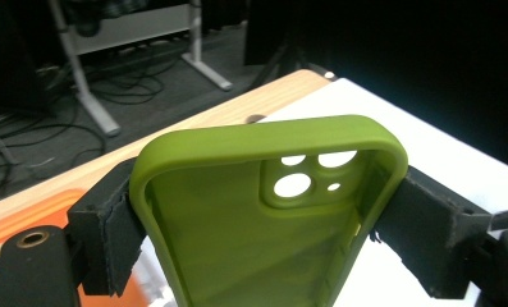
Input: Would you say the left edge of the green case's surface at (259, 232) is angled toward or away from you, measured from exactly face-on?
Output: Toward.
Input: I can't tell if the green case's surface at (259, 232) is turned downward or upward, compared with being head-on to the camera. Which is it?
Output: Down.
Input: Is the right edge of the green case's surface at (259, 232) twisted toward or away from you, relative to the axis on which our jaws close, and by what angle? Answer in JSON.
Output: {"direction": "away", "degrees": 8}
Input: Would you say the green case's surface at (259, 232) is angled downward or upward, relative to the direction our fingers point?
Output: Down.
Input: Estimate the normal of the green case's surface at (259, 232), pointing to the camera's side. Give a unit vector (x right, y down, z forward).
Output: [0.18, 0.54, -0.82]
